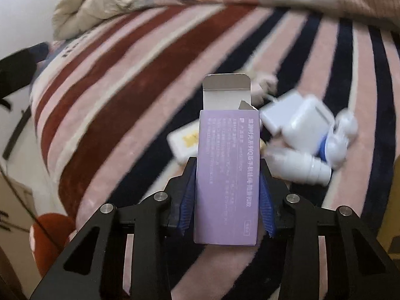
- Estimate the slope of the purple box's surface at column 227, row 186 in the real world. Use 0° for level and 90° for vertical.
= 20 degrees.
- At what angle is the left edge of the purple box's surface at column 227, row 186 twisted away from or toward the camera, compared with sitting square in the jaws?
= Away by 3 degrees.
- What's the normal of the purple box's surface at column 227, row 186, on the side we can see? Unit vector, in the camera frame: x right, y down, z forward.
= [-0.18, -0.07, -0.98]
